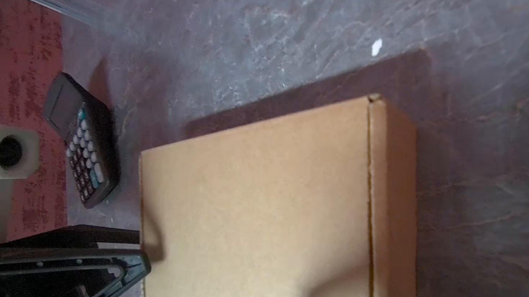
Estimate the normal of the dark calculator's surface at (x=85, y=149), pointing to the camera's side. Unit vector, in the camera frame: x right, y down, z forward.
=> [-0.72, 0.00, -0.69]
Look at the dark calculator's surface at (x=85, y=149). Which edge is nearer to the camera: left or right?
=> The right edge.
